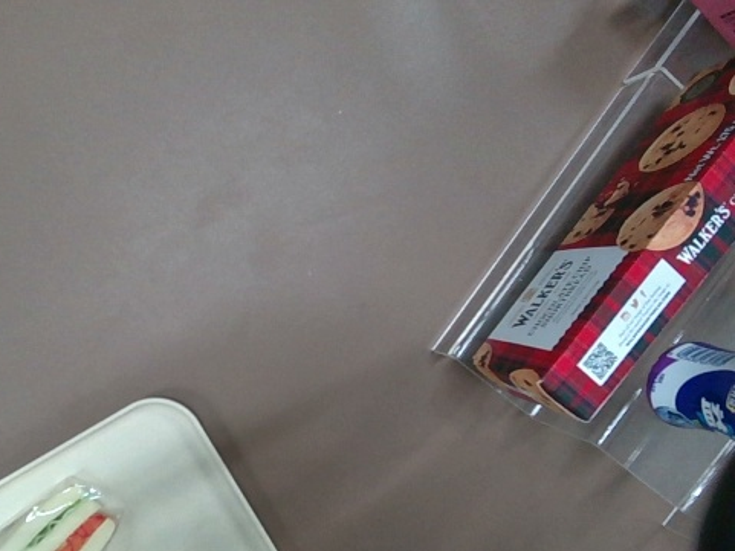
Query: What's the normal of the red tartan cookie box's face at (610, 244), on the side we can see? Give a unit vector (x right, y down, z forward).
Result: (-0.76, -0.63, -0.18)
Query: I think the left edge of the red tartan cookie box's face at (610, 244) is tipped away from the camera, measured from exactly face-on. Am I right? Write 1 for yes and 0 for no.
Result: 1
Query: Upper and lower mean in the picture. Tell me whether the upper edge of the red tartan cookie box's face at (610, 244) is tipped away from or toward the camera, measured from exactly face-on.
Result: Away from the camera
